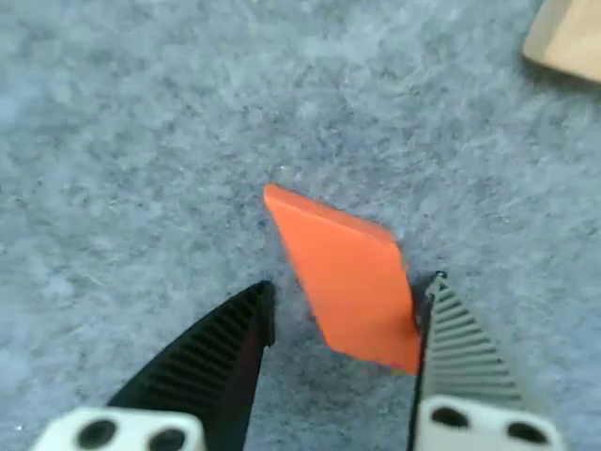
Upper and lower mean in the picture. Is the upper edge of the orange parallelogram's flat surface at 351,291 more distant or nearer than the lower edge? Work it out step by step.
Normal (right, down, forward): [-0.01, 0.50, -0.87]
Result: nearer

